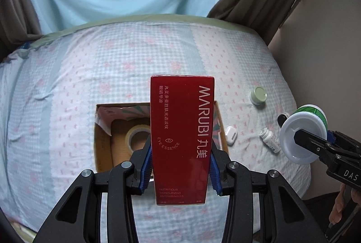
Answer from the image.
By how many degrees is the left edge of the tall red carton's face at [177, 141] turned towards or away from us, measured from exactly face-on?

Towards by 2 degrees

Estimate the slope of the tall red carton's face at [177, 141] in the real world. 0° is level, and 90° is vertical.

28 degrees

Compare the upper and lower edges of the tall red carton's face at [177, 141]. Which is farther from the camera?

Lower

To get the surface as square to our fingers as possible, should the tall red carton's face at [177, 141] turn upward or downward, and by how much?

Turn it down by 11 degrees

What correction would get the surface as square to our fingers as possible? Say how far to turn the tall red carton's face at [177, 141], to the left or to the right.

Turn it left by 2 degrees

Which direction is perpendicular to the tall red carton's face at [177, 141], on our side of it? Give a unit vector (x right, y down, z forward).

[0.05, 0.21, -0.98]

